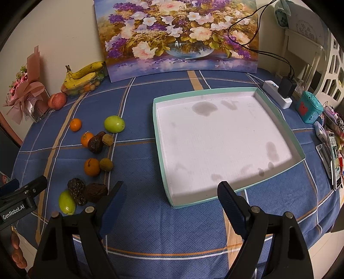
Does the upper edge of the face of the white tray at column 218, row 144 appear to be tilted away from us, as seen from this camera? yes
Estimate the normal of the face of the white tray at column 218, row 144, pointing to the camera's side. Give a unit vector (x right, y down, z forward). [-0.09, -0.57, -0.82]
